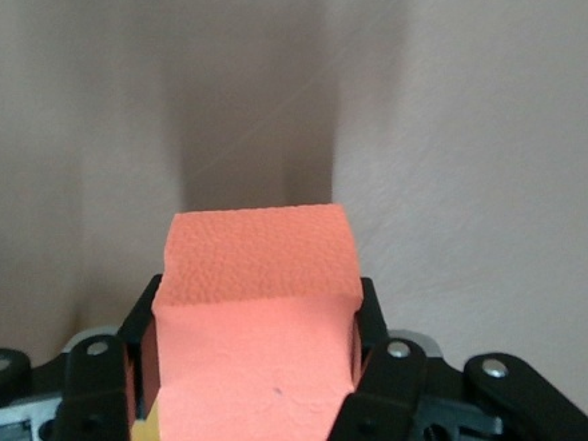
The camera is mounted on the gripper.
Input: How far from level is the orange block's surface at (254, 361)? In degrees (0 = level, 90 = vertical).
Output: 5°
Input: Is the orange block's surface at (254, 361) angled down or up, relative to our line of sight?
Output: Down
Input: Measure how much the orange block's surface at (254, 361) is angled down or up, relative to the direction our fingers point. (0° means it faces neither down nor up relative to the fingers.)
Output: Down by 8°
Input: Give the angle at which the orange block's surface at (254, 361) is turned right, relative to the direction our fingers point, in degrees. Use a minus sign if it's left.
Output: 2
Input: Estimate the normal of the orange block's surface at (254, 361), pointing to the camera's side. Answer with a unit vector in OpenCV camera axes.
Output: [0.04, 0.39, -0.92]
